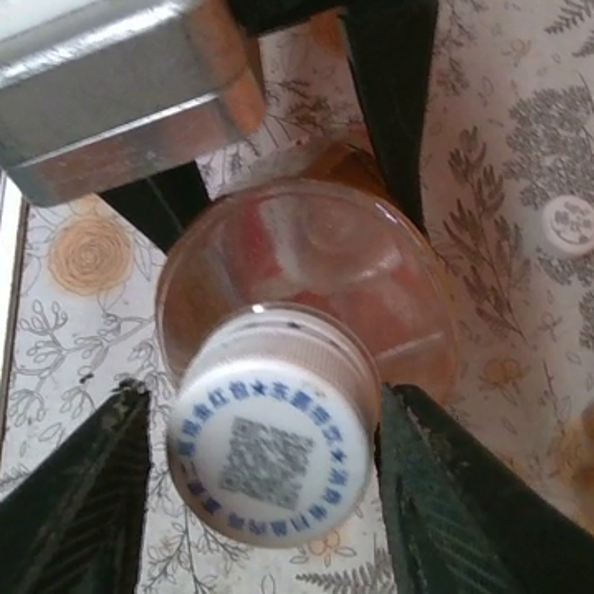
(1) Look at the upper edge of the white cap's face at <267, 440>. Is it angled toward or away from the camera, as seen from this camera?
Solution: Toward the camera.
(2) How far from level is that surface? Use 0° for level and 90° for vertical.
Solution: 35°.
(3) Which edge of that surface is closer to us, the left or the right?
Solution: The right edge.
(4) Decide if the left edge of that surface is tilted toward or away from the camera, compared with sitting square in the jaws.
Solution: Away from the camera.
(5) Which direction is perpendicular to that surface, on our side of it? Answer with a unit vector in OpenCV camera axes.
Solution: (-0.11, 0.40, -0.91)
